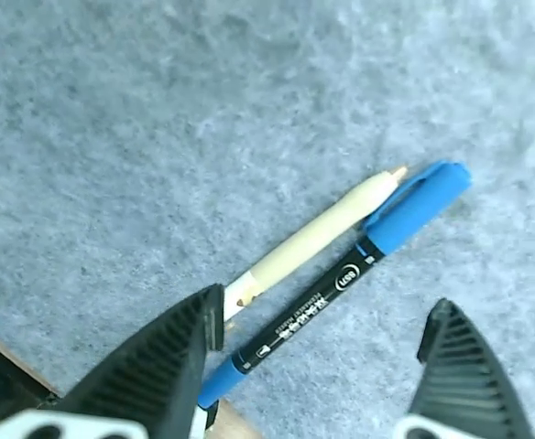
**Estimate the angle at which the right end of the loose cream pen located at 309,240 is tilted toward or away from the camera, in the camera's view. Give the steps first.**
Ends: right 405,166; left 217,311
Axis, left to right (right, down, forward): (0.77, -0.62, -0.17)
Result: 7 deg toward the camera.

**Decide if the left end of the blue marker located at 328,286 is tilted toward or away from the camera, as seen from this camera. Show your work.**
Ends: left 198,404; right 462,165
Axis, right to left (right, down, forward): (-0.69, 0.70, 0.20)
Result: Away from the camera.

